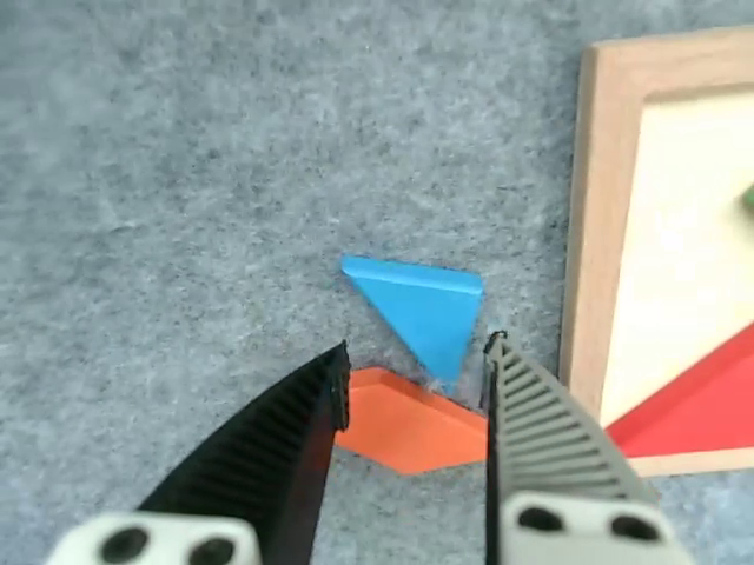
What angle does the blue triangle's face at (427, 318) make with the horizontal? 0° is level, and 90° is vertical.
3°

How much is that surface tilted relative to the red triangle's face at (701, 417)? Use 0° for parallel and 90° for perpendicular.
3°

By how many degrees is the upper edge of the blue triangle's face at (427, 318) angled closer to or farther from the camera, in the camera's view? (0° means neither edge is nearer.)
35° closer to the camera

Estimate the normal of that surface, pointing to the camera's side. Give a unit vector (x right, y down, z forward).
[-0.05, 0.51, -0.86]

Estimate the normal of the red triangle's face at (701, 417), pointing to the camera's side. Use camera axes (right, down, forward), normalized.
[0.00, 0.49, -0.87]

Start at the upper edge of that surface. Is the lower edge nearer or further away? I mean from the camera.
Further away

